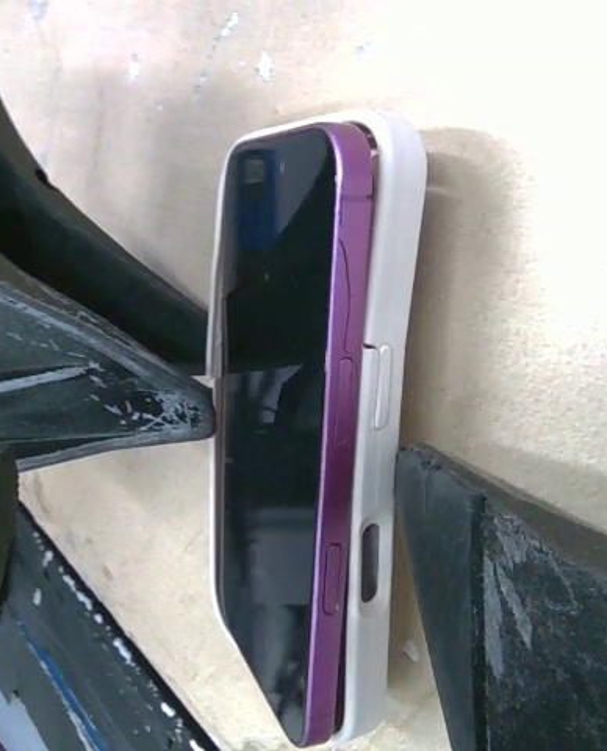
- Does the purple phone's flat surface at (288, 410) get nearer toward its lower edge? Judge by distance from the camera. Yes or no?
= no
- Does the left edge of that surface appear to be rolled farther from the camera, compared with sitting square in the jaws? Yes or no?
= yes
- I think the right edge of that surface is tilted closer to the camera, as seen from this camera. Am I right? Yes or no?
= yes
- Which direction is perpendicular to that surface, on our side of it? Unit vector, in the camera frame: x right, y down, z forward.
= [-0.76, 0.09, -0.65]
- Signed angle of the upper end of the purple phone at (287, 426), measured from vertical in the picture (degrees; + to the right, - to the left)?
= 2
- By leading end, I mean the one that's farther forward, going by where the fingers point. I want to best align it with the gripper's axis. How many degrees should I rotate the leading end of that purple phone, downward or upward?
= turn it downward by 50 degrees
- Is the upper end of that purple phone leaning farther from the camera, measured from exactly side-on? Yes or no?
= no
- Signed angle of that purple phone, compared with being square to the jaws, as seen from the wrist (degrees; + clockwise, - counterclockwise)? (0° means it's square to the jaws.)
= 1
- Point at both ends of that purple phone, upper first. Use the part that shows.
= (296, 123) and (275, 743)
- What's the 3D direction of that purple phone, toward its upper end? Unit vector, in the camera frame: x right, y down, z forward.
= [0.04, -0.98, -0.18]
